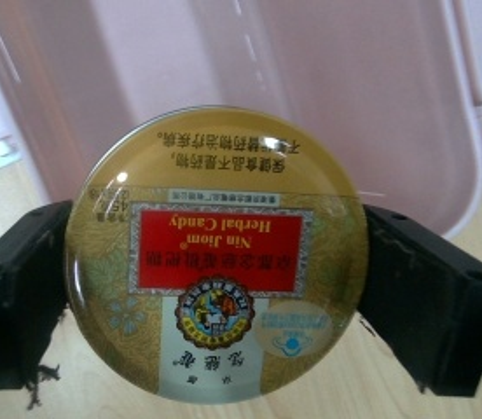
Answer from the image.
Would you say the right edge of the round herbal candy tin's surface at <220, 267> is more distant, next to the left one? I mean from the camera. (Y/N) Y
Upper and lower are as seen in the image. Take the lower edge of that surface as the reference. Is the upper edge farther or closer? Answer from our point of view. closer
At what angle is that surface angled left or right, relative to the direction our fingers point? 2 degrees right
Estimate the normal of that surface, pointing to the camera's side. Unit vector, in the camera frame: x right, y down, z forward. [0.21, 0.15, -0.97]
